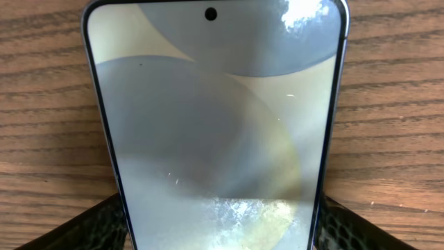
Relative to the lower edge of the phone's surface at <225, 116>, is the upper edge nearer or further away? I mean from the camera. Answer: Nearer.
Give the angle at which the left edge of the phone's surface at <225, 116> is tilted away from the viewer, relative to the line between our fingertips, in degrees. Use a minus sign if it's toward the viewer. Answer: 1
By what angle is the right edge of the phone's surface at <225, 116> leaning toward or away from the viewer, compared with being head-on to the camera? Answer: Toward by 1 deg.
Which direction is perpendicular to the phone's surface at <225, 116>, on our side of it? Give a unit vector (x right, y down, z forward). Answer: x=-0.03, y=0.40, z=-0.91
